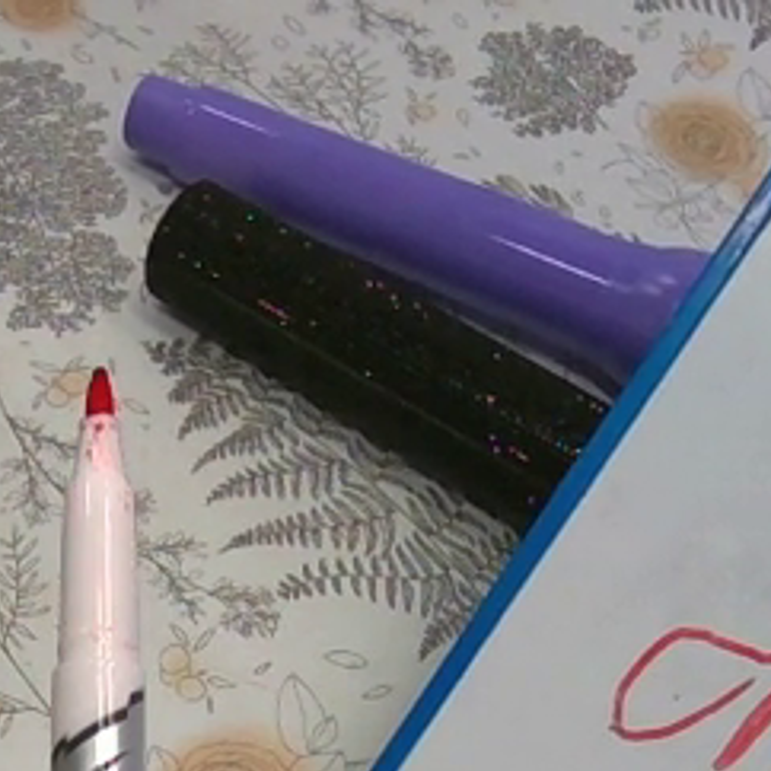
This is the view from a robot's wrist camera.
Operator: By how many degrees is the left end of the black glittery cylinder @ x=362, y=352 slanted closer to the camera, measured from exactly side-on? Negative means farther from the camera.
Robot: -18
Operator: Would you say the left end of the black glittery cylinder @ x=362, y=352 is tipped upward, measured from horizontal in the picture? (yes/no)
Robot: Yes
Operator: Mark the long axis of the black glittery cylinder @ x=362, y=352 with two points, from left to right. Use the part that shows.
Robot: x=157, y=230 and x=566, y=474
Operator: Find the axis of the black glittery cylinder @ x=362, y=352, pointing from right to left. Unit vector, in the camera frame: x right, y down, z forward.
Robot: [-0.82, -0.50, 0.27]
